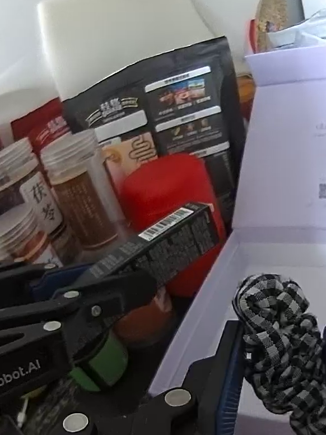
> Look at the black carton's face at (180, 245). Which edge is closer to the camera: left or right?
the left edge
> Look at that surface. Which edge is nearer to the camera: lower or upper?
the upper edge
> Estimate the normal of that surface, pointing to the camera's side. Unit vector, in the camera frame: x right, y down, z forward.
(0.55, 0.24, -0.80)
